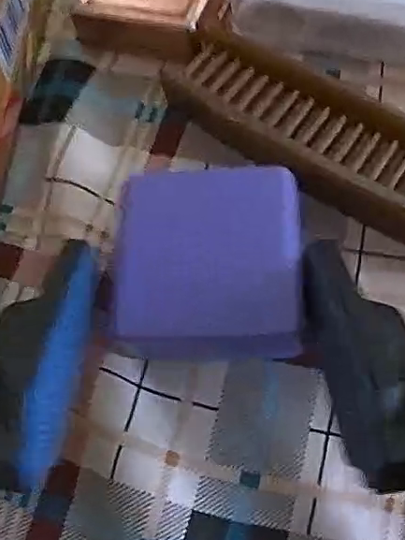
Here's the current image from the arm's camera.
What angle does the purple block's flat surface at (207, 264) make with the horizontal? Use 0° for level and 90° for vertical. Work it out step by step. Normal (right, down, forward): [-0.09, -0.35, -0.93]
Up: [-0.14, -0.35, -0.93]
Result: 3°
